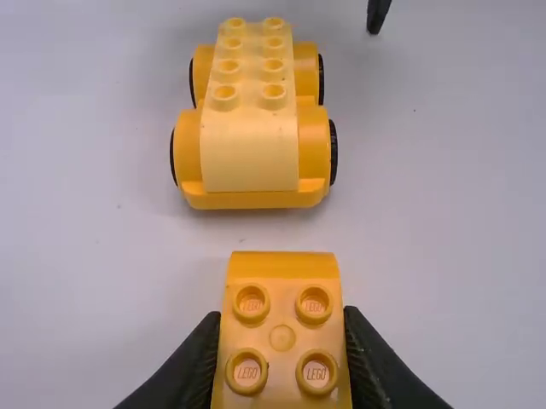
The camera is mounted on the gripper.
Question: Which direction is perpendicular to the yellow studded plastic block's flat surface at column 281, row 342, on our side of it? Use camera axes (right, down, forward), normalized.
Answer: [-0.03, -0.51, -0.86]

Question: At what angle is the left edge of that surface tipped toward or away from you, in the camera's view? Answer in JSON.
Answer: {"direction": "away", "degrees": 1}

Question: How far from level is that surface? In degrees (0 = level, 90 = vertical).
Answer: 5°

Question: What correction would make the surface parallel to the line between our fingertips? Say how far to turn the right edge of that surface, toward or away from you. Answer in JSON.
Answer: {"turn": "none", "degrees": 0}

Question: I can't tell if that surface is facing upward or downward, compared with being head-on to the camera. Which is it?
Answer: up

